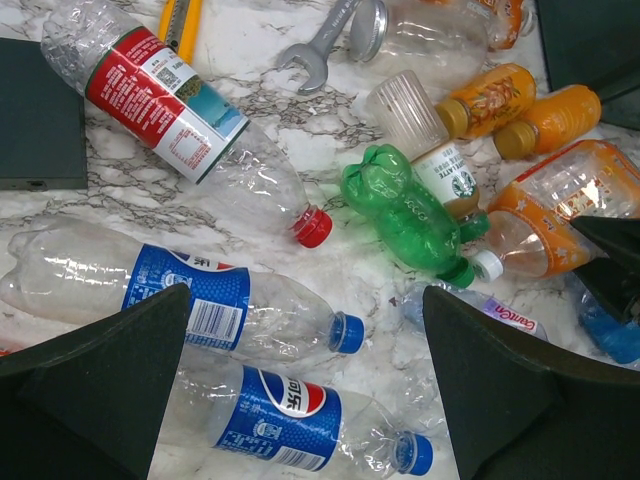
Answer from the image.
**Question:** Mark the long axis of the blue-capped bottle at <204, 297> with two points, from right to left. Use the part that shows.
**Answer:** <363, 340> and <10, 243>

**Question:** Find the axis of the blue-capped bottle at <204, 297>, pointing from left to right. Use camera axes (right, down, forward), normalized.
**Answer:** [0.87, 0.32, 0.36]

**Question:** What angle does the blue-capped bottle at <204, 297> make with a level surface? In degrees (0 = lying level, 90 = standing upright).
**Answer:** 4 degrees

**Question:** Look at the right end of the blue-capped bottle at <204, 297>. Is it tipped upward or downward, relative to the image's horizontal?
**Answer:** down

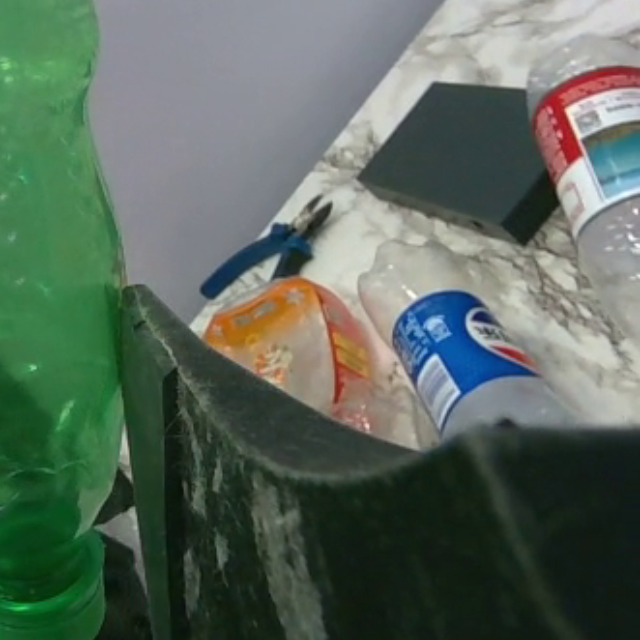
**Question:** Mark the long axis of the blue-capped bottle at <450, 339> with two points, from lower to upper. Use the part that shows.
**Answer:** <519, 448> and <388, 240>

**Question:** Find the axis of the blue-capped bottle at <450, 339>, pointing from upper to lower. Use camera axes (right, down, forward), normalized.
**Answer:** [0.24, 0.63, -0.74]

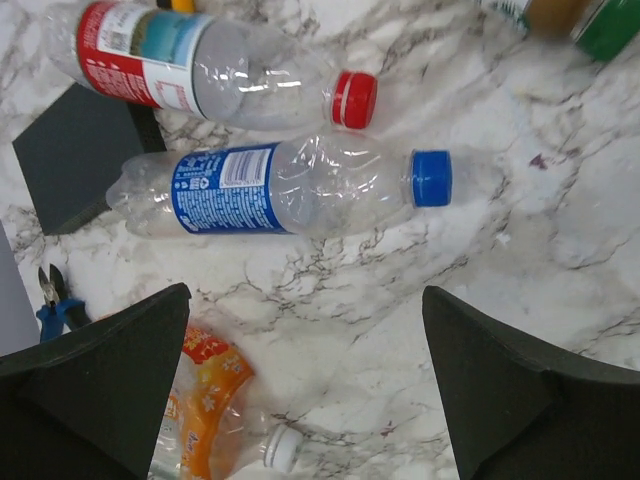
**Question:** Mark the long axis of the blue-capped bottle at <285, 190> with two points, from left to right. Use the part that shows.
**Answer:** <107, 203> and <451, 179>

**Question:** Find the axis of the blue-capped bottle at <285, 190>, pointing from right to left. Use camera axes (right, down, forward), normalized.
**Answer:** [-0.94, 0.02, 0.33]

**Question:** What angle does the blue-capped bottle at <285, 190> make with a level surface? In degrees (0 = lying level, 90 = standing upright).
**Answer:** 6 degrees

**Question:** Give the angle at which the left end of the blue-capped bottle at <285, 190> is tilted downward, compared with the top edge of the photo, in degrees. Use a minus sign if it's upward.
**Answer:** 4

